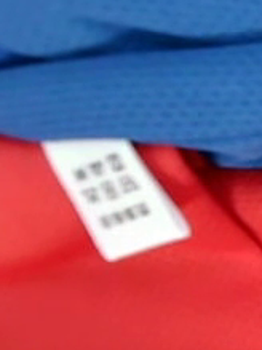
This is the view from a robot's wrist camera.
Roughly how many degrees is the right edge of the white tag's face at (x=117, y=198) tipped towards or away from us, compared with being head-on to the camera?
32 degrees towards.

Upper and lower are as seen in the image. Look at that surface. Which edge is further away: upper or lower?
Lower.

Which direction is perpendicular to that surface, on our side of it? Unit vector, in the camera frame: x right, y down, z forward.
(-0.50, 0.22, -0.84)

